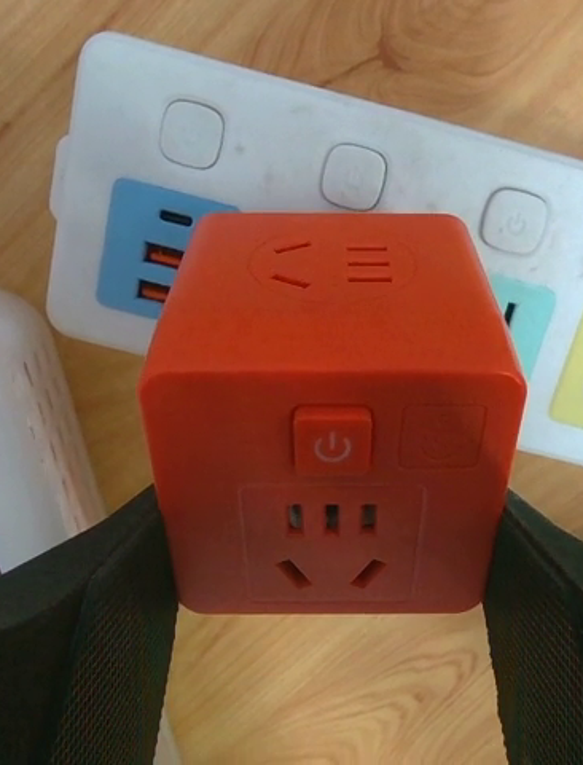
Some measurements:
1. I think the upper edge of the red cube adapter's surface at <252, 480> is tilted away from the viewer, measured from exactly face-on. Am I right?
No
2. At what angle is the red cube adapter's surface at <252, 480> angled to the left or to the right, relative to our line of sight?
To the left by 4°
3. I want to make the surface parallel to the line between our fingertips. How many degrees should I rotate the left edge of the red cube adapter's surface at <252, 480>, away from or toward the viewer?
Turn it away from the viewer by 3°
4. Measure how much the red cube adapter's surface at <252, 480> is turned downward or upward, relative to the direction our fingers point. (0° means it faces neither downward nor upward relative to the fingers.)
Upward by 16°
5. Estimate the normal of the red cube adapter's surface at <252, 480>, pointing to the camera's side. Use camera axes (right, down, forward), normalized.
(-0.02, 0.55, -0.83)
